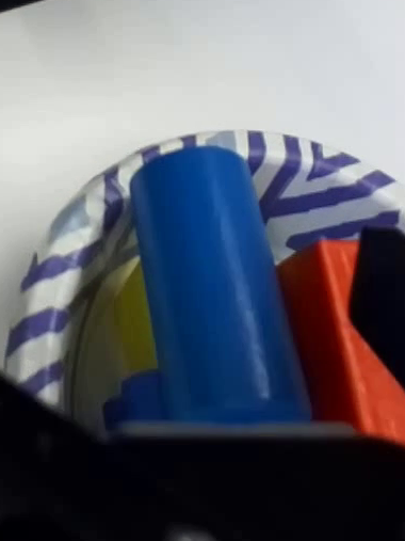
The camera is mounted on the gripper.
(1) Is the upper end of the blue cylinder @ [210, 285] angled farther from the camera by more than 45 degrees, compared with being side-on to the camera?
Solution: no
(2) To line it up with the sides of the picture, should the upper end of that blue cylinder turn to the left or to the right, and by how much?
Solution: turn it 12 degrees right
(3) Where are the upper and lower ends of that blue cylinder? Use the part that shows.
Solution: [182, 150] and [240, 430]
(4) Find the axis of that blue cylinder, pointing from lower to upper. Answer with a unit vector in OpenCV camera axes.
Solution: x=-0.17, y=-0.92, z=0.37
